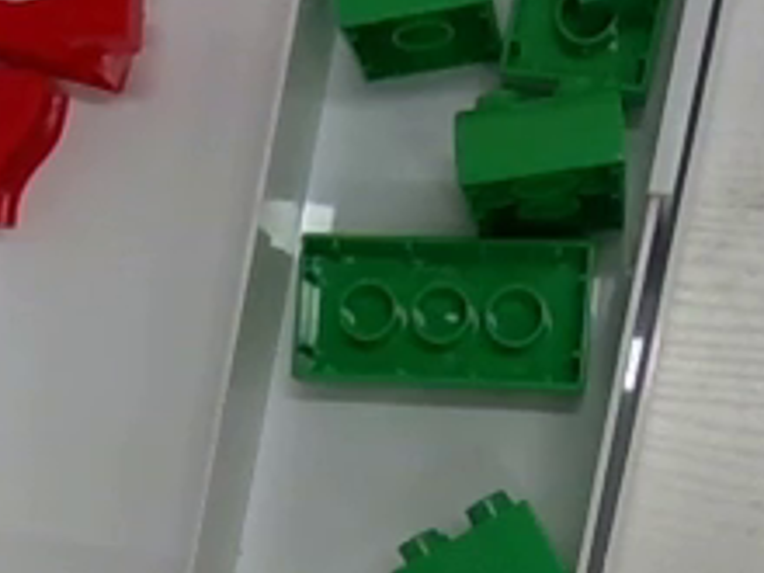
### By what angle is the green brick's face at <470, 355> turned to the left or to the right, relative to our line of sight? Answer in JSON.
{"direction": "left", "degrees": 9}

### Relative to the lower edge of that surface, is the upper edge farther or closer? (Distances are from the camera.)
farther

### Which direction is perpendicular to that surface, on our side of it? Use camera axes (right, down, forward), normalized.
x=-0.21, y=-0.19, z=-0.96

